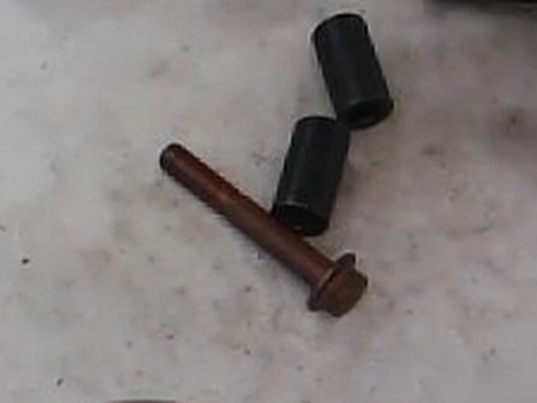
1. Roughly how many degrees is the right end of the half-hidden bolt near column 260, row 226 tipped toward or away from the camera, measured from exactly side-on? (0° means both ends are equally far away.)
19 deg toward
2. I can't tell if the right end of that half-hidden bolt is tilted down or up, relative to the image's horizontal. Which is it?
down
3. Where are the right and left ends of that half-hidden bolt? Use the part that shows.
column 359, row 301 and column 163, row 153
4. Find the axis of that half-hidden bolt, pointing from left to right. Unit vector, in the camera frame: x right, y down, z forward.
(0.75, 0.56, -0.34)
